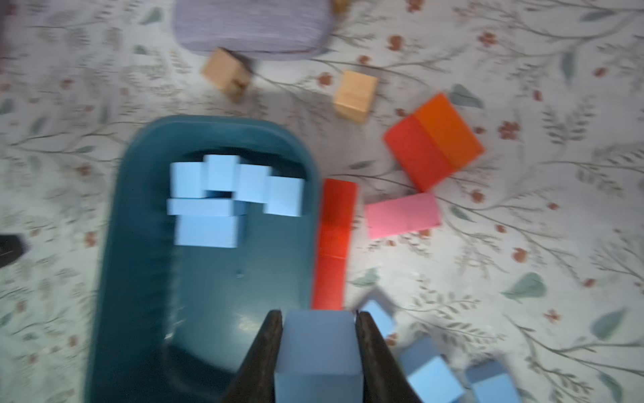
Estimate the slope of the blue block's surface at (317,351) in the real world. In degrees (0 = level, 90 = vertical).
72 degrees
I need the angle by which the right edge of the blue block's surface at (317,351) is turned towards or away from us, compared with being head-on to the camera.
away from us by 3 degrees
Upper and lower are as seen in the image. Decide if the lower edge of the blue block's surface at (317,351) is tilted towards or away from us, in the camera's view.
towards us
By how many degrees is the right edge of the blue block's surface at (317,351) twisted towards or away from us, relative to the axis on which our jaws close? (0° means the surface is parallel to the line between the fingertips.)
away from us by 2 degrees
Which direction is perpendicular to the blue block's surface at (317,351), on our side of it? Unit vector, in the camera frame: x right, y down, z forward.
(0.05, -0.96, -0.26)
